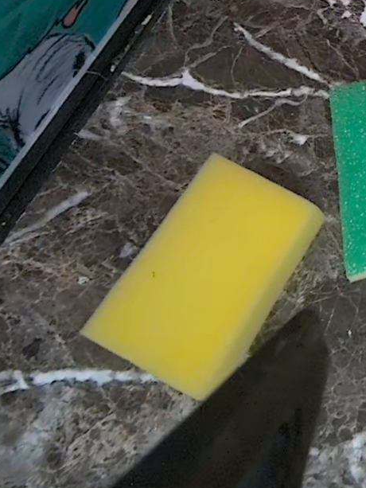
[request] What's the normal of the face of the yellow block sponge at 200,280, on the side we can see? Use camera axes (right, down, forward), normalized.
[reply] x=-0.37, y=-0.21, z=-0.91
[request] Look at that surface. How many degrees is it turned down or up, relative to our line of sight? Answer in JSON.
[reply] {"direction": "up", "degrees": 9}
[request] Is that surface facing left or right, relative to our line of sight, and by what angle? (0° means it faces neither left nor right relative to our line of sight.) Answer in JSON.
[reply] {"direction": "left", "degrees": 20}
